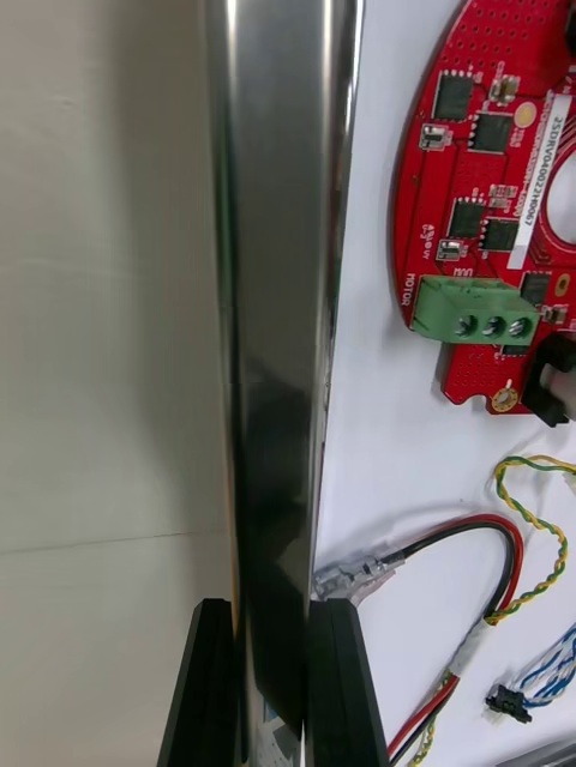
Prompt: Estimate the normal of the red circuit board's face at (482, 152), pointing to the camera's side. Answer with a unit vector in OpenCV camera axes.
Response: x=0.21, y=0.45, z=-0.87

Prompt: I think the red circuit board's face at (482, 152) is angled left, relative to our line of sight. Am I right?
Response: No

